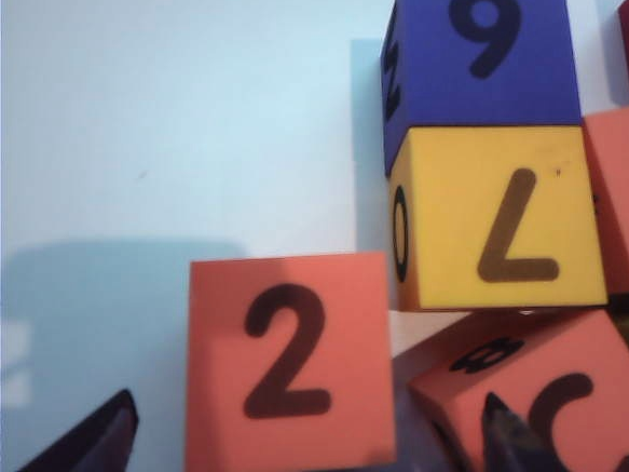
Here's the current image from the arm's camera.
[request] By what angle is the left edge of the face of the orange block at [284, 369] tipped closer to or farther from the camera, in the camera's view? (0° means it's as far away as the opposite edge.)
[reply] farther by 4°
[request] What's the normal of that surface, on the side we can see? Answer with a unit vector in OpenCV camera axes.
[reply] [-0.01, -0.18, -0.98]
